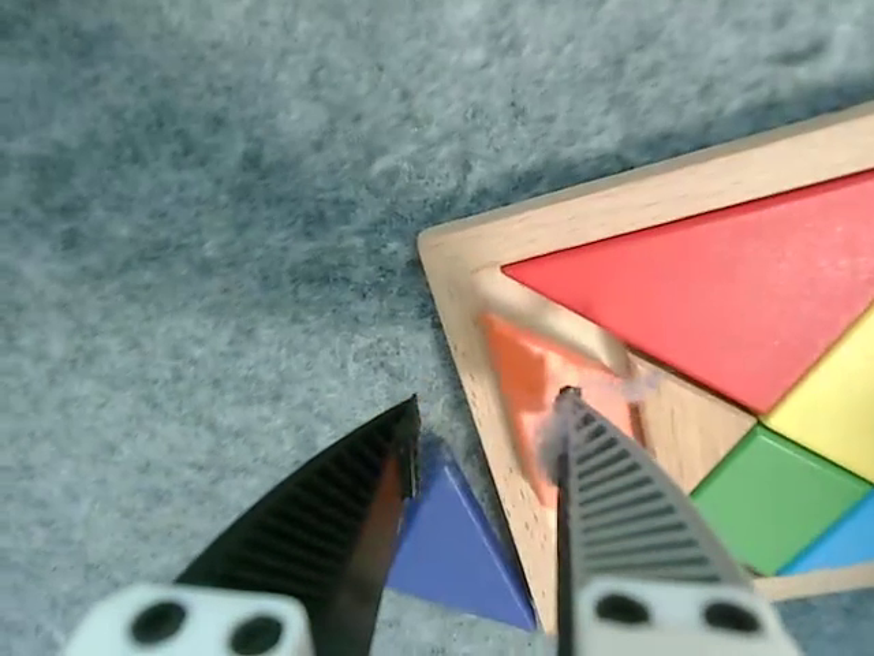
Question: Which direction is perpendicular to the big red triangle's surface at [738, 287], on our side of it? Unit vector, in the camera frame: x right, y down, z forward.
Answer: [-0.06, 0.42, -0.90]

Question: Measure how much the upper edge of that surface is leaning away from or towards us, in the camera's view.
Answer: towards by 23 deg

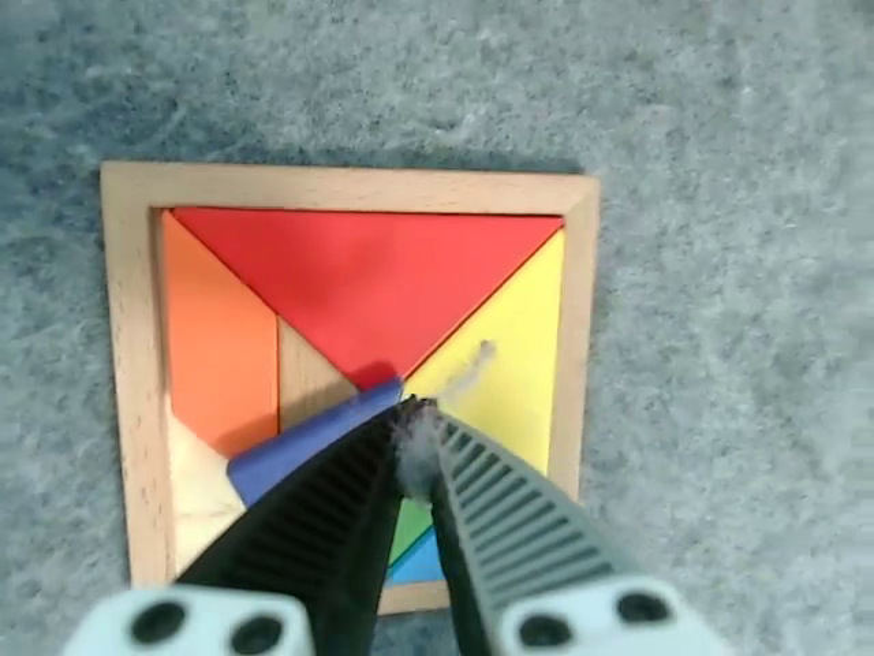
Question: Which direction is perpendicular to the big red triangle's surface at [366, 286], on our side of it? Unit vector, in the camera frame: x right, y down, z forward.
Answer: [0.21, 0.16, -0.97]

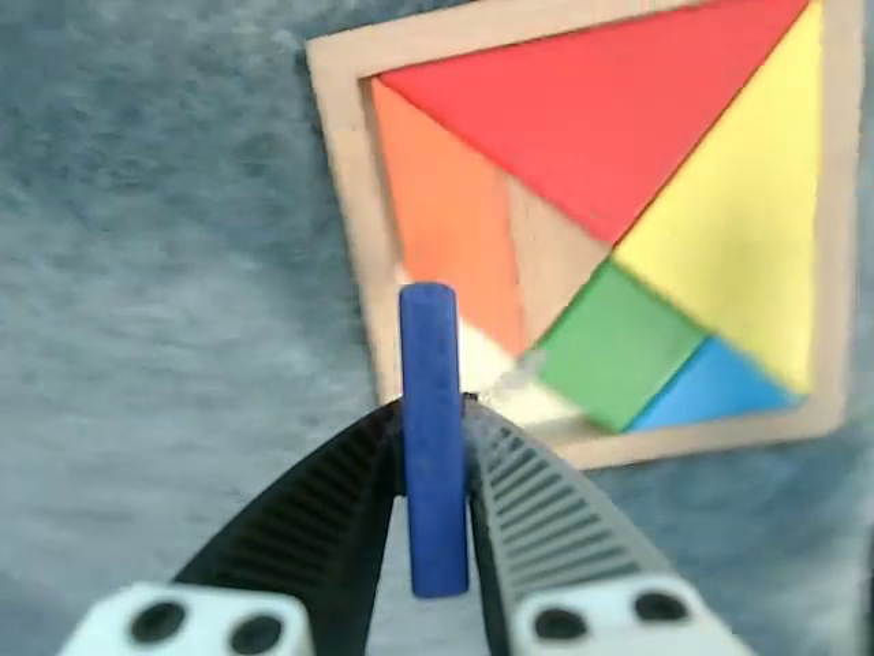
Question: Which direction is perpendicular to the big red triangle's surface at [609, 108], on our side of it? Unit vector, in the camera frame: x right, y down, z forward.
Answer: [0.00, 0.30, -0.95]

